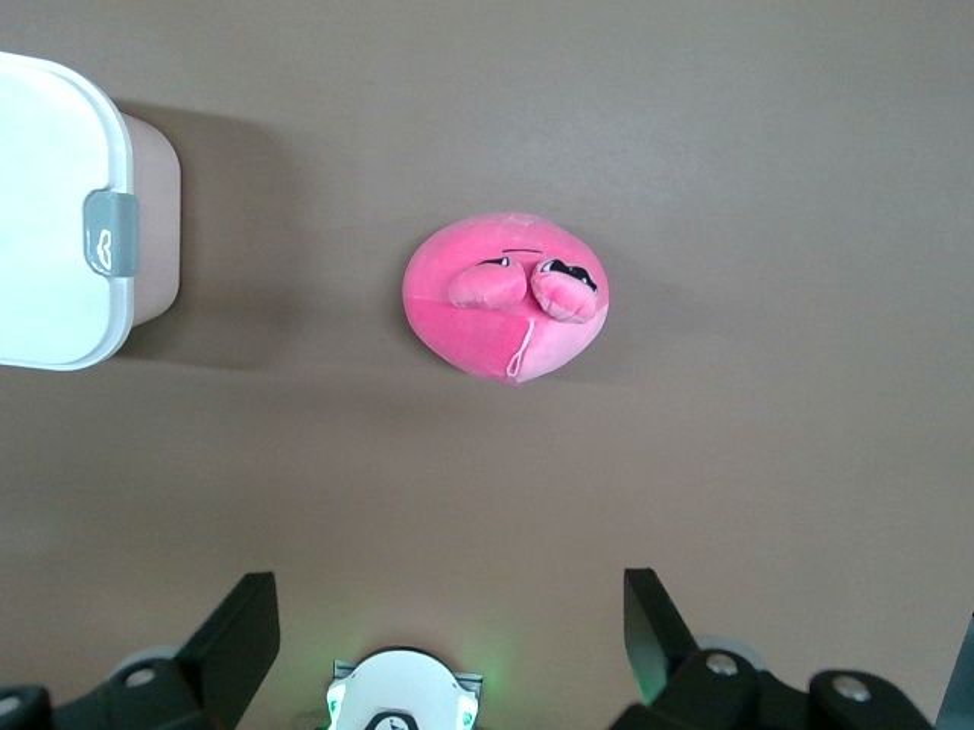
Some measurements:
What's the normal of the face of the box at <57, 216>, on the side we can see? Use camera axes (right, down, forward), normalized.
x=0.04, y=0.24, z=-0.97

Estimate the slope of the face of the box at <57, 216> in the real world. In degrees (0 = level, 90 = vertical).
3 deg.

